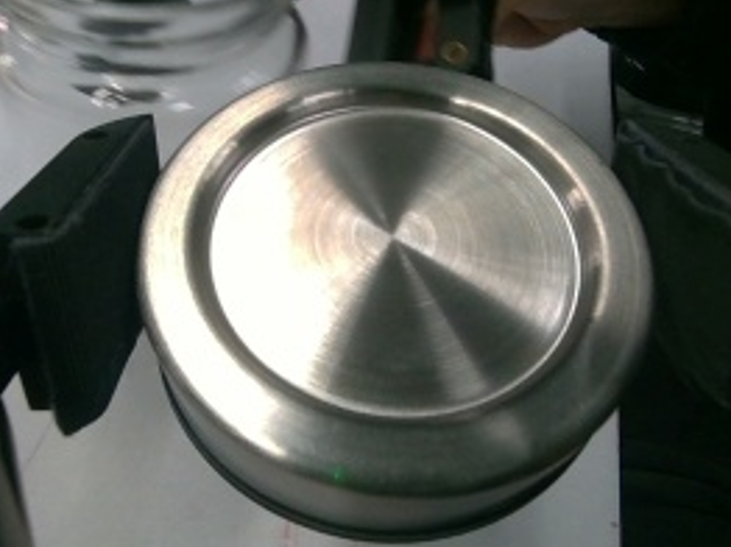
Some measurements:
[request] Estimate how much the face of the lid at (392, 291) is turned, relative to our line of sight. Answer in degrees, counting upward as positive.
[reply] 24
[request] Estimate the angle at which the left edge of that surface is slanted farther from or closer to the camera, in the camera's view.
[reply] 6 deg closer
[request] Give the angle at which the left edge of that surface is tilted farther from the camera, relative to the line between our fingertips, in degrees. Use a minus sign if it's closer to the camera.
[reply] -2
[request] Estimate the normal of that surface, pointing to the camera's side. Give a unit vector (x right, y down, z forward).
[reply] x=0.06, y=-0.44, z=-0.90
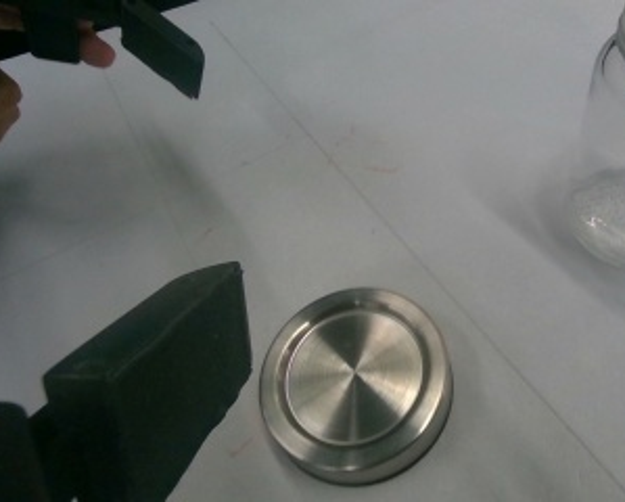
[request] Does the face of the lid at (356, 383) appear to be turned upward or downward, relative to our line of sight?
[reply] Up
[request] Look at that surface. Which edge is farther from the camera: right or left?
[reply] Left
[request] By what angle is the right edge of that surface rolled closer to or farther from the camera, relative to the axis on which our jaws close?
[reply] 5 deg closer
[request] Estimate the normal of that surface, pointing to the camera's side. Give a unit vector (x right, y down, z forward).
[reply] x=-0.28, y=-0.60, z=-0.75
